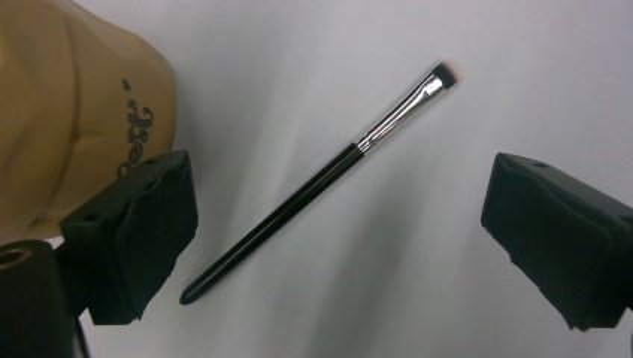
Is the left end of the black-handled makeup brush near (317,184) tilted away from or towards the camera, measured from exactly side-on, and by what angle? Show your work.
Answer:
Ends: left (180,302); right (452,68)
Axis, right to left (right, down, forward): [-0.75, 0.65, 0.11]
Result: away by 9 degrees
